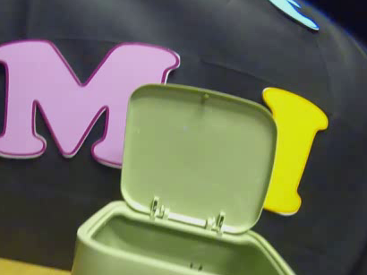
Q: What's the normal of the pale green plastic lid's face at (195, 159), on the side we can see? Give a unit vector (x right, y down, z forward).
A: x=-0.01, y=-0.03, z=-1.00
